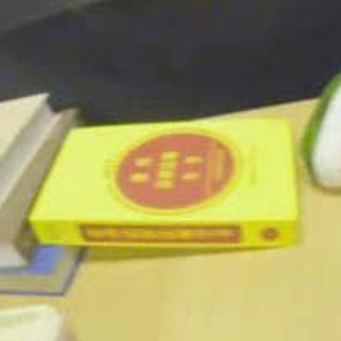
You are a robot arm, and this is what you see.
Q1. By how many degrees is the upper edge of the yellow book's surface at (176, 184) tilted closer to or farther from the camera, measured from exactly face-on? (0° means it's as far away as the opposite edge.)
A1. 47° farther

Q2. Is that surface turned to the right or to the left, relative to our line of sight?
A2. left

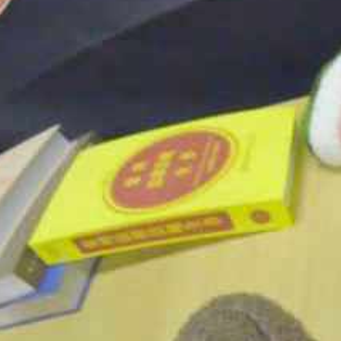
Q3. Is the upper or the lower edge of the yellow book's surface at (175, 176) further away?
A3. upper

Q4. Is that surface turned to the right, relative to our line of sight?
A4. nope

